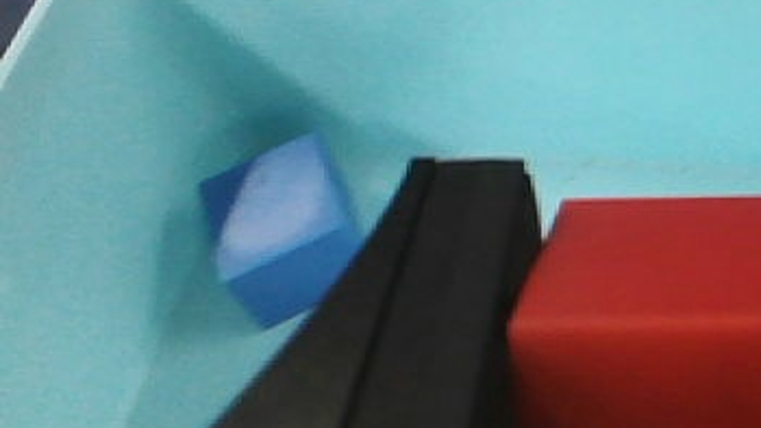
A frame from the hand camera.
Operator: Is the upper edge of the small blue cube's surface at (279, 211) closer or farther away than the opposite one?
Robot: farther away
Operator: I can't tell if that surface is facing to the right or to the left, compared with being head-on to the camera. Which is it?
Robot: left
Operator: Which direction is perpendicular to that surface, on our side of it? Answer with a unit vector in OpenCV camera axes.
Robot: x=-0.21, y=-0.41, z=-0.89
